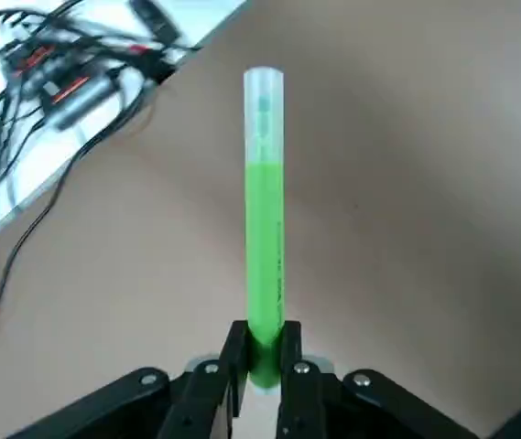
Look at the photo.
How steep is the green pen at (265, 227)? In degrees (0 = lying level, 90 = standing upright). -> 7 deg.
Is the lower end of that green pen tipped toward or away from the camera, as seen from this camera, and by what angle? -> Away by 3 deg.
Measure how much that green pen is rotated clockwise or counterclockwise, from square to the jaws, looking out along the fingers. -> 0 deg.
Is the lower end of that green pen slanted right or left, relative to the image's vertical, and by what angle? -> Right by 1 deg.
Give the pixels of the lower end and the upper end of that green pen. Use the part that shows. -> (267, 388) and (263, 67)
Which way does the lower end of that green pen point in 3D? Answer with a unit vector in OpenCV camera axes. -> [0.01, 1.00, 0.02]
